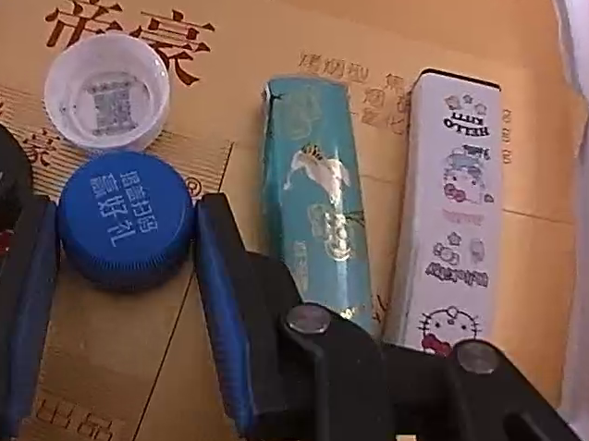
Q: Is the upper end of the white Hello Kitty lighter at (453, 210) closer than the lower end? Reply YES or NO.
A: NO
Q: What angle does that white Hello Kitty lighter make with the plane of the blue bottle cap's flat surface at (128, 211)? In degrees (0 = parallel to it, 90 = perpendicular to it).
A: 2°
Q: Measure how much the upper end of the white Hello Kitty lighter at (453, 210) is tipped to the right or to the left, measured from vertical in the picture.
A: 2° to the right
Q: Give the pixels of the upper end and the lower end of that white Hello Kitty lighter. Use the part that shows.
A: (452, 68) and (440, 350)
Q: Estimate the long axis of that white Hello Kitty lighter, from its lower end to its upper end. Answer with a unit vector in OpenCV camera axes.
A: (0.15, -0.93, 0.33)
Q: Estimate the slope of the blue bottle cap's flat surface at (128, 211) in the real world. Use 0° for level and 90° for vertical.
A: 1°
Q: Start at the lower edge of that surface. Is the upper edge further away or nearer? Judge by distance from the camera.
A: Further away
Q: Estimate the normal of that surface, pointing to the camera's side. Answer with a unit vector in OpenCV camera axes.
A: (0.19, -0.34, -0.92)
